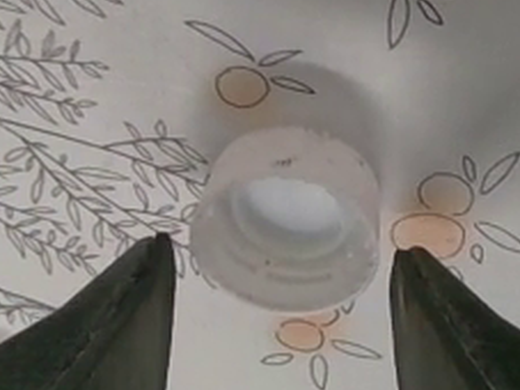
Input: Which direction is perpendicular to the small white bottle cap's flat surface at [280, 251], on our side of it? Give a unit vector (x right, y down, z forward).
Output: [-0.02, 0.07, -1.00]
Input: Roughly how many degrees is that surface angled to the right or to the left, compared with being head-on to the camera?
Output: 0 deg
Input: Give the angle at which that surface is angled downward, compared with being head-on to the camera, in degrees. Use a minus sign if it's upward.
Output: 7
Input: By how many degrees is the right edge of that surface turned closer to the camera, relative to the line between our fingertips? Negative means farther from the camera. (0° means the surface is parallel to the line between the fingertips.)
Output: -1
